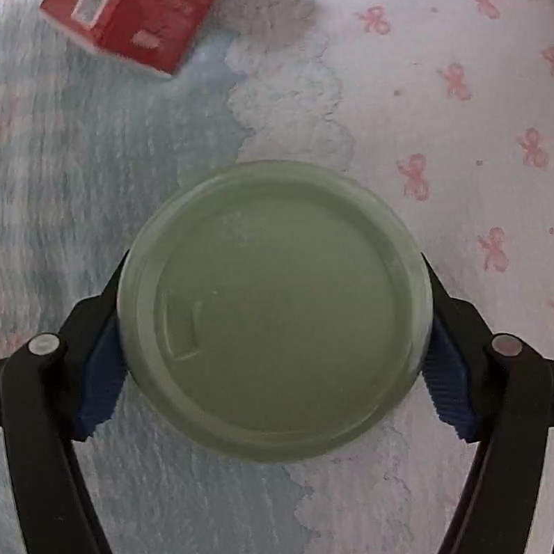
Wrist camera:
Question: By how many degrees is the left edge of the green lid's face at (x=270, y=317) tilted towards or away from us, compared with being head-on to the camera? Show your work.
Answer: Normal (right, down, forward): (0.00, 0.00, -1.00)
Result: Away by 1 degree

